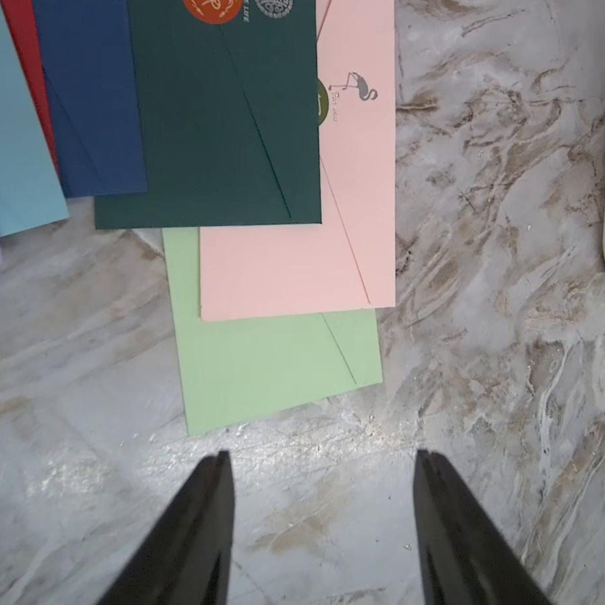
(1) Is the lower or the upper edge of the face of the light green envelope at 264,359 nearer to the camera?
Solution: the upper edge
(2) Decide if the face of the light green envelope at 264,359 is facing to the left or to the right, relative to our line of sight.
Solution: to the right
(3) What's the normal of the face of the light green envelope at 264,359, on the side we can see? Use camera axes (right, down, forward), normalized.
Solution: [0.28, 0.16, -0.95]
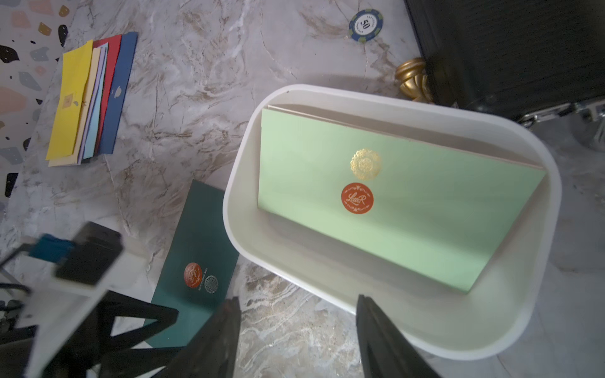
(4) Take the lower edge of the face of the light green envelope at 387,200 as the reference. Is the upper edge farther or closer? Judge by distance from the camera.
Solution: closer
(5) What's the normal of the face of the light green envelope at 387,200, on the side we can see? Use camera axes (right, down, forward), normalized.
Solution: [-0.43, 0.33, -0.84]
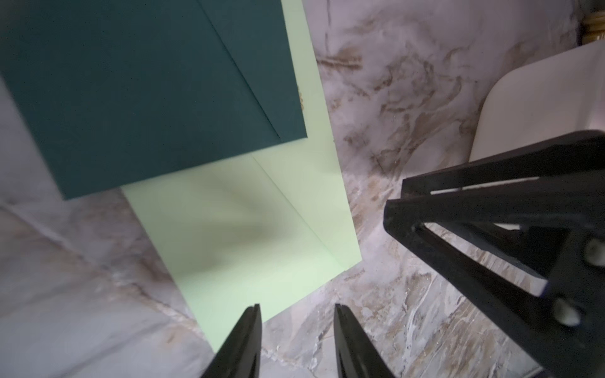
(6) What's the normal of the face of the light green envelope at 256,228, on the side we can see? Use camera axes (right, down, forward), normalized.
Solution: [0.41, 0.15, -0.90]
